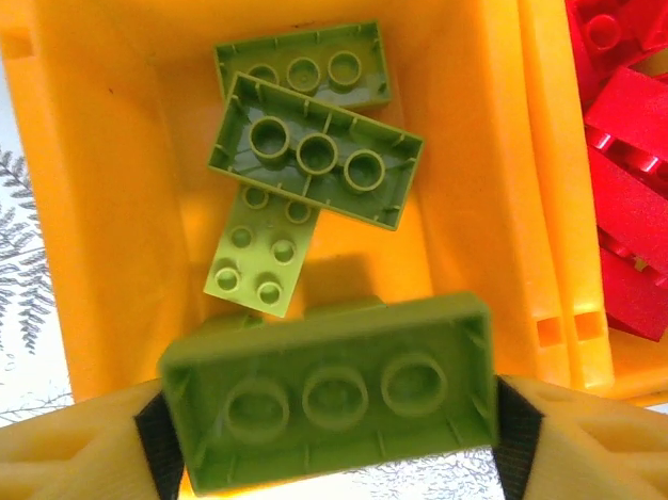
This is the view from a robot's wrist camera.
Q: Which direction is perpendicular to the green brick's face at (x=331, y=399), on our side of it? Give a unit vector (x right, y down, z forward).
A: x=0.06, y=0.30, z=-0.95
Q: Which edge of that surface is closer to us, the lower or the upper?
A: Upper
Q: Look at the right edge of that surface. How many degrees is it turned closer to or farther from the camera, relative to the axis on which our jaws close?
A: 3 degrees farther
